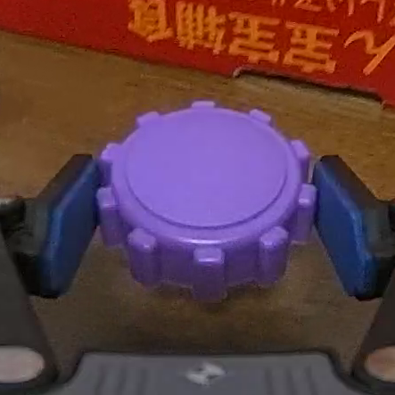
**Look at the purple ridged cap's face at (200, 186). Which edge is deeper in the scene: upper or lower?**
upper

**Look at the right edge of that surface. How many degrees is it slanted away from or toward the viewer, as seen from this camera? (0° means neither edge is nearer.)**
away by 3 degrees

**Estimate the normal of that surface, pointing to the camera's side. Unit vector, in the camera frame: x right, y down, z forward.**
[0.03, -0.58, -0.81]

